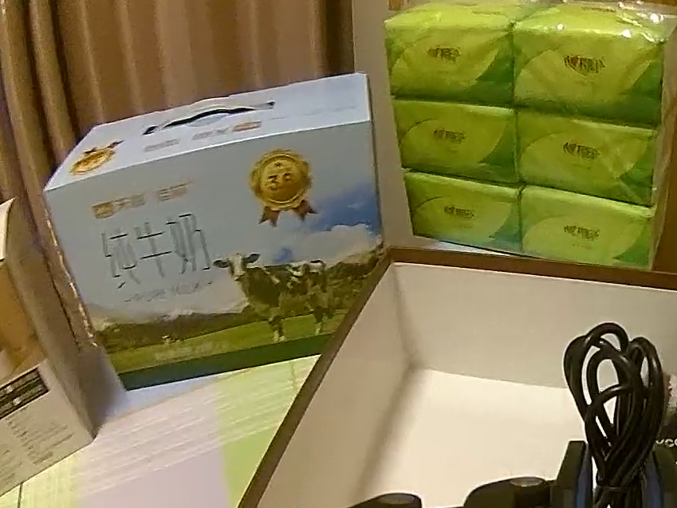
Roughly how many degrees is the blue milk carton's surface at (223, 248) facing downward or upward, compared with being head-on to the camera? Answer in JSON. {"direction": "down", "degrees": 30}
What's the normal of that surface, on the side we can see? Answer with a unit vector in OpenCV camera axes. x=0.02, y=0.50, z=-0.86
